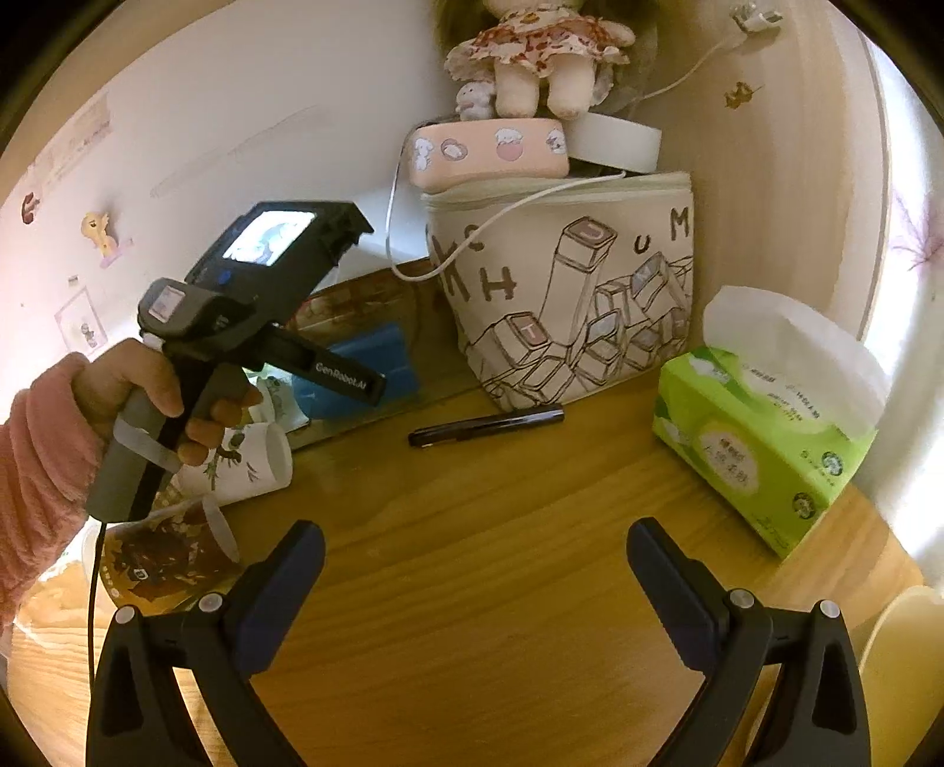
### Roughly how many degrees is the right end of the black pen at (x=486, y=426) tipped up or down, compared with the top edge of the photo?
up by 11°

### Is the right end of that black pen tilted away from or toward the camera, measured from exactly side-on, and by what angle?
toward the camera by 3°

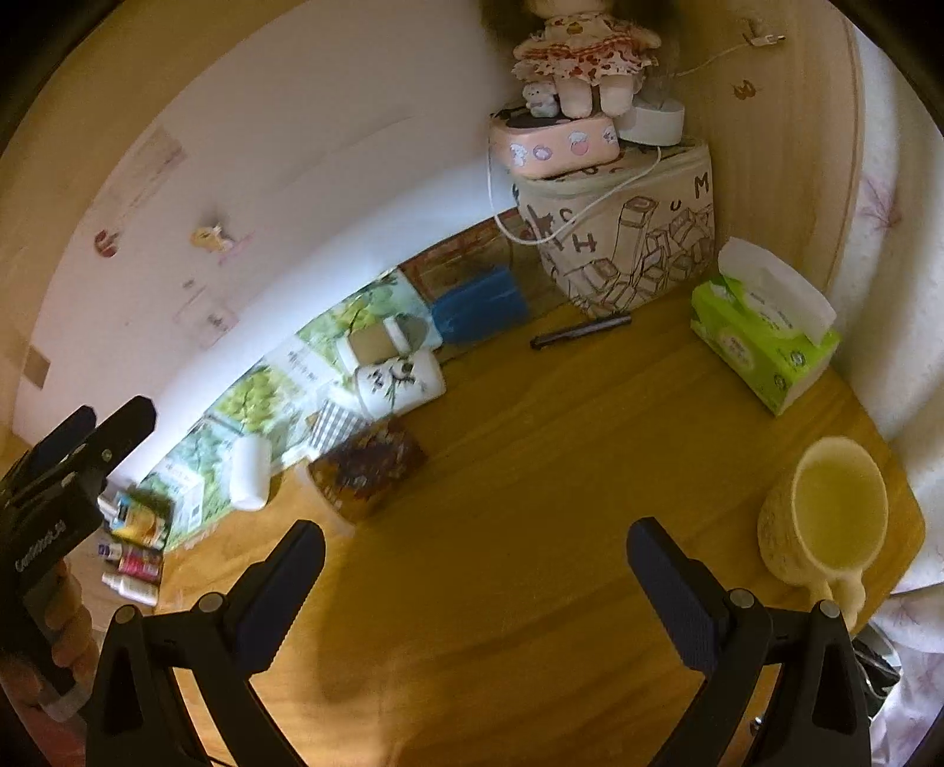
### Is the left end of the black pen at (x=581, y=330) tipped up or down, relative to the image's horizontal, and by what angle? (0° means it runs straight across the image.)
down by 15°

